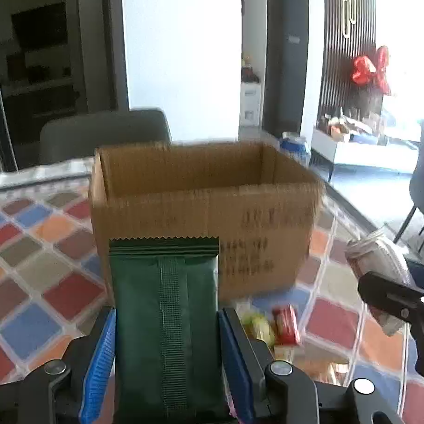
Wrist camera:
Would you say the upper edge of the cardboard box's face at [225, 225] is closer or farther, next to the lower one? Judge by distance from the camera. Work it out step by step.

Normal (right, down, forward): x=0.26, y=0.54, z=-0.80
Result: Closer.

